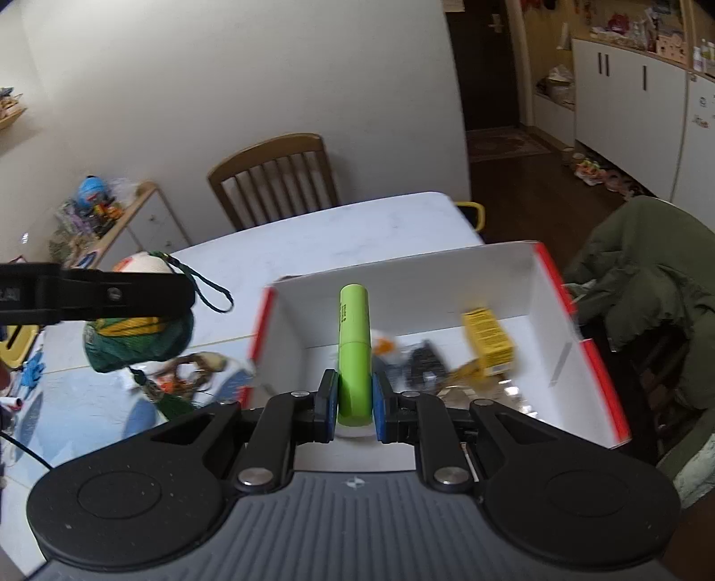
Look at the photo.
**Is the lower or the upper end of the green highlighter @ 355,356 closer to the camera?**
Lower.

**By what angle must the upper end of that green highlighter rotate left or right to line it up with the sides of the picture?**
Turn it 1° left.

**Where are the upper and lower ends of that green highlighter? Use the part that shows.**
355,284 and 354,428

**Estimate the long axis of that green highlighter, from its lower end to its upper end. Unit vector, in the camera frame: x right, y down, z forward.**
x=0.00, y=-0.72, z=0.69

